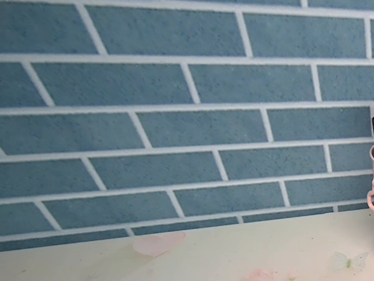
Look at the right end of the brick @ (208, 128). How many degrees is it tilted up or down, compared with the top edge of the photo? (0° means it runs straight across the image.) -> Up by 2 deg
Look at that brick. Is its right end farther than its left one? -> No
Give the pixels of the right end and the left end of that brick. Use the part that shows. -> (264, 126) and (143, 130)
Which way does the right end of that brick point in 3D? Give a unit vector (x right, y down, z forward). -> [0.94, -0.15, -0.31]
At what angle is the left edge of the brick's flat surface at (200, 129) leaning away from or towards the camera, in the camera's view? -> Away from the camera by 14 deg
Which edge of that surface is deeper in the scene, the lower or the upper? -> The lower edge
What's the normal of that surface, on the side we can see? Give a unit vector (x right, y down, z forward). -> [-0.25, 0.33, -0.91]
